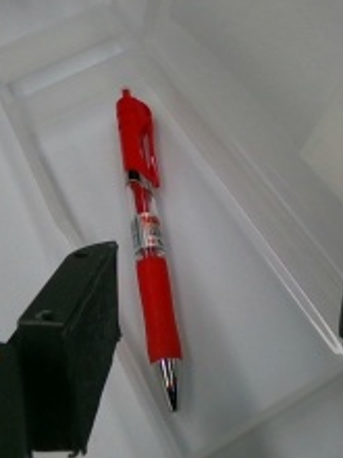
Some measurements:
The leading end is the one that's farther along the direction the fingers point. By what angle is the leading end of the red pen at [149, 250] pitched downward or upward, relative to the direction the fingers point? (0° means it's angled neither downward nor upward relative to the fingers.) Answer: 43° upward.
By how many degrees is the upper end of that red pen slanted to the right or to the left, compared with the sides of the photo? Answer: 7° to the left.
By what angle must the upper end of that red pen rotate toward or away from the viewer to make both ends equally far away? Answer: Turn it 33° toward the viewer.
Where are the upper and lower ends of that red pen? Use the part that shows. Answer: [129, 89] and [170, 411]
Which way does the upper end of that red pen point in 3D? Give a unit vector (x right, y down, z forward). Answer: [-0.13, -0.84, 0.52]
